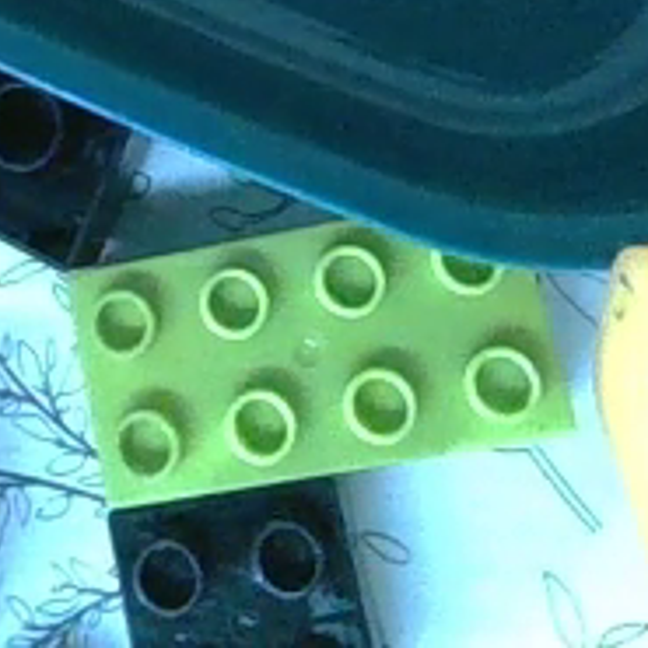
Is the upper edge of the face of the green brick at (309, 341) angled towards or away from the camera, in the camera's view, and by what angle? towards by 6 degrees
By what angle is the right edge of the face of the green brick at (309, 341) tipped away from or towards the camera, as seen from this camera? towards by 4 degrees
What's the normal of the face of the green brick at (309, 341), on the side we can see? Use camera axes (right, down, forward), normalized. [-0.07, 0.09, -0.99]
